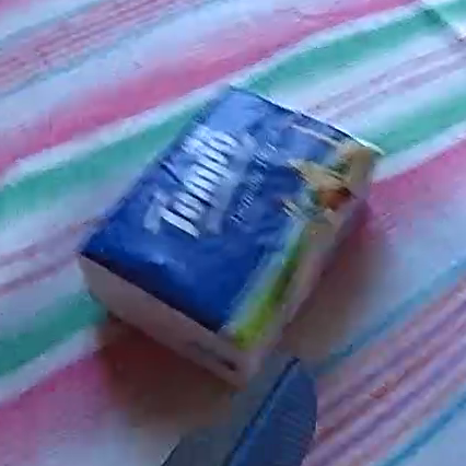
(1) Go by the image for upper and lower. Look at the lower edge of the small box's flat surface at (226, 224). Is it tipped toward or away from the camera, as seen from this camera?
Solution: toward
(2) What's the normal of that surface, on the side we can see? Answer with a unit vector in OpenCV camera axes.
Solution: [-0.03, -0.57, -0.82]
